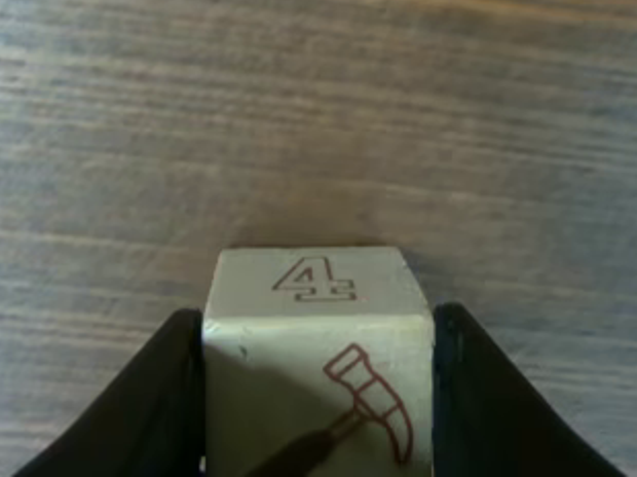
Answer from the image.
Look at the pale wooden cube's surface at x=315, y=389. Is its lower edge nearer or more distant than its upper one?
more distant
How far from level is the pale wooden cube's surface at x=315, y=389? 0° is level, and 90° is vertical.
5°
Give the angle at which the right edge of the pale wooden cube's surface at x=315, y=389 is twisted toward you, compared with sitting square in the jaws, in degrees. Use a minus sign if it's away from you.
-3
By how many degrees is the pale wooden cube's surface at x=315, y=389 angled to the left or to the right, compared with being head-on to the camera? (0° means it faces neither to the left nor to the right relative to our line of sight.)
to the right by 3°
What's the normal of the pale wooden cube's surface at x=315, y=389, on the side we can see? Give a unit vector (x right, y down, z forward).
(0.05, 0.21, -0.98)
